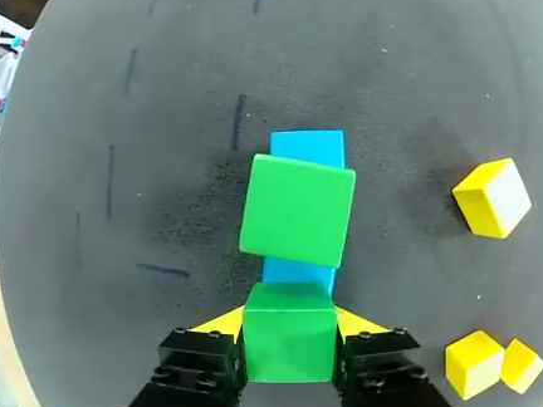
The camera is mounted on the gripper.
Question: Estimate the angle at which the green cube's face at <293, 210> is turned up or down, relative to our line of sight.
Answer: 2 deg down.

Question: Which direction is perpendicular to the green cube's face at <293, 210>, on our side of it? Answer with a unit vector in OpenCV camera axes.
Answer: [-0.12, 0.01, -0.99]

